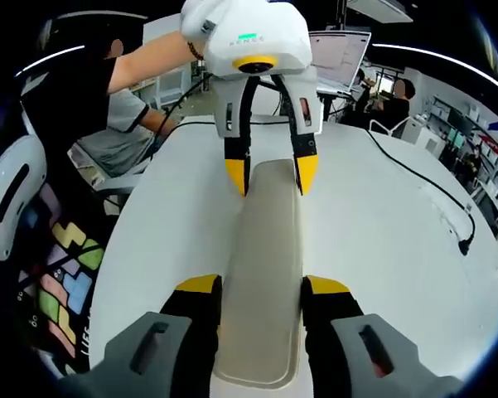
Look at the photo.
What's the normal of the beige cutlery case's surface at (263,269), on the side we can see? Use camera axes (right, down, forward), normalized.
[-0.16, -0.75, -0.64]
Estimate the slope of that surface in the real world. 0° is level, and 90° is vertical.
11 degrees.
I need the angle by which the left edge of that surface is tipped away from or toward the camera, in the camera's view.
7 degrees away.
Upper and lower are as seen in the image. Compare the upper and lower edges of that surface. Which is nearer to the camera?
Lower.
